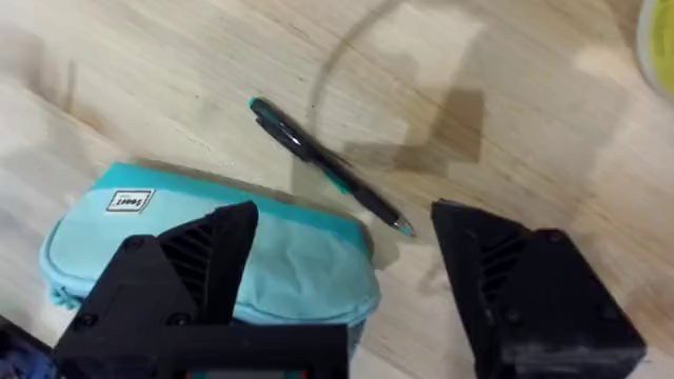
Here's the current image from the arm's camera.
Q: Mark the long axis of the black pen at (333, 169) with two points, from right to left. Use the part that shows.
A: (416, 235) and (248, 102)
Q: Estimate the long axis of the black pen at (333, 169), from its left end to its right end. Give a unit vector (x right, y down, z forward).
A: [0.78, 0.62, 0.01]
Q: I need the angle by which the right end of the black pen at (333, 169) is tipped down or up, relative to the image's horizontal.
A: down by 39 degrees
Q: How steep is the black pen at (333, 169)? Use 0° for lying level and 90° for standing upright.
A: 0 degrees
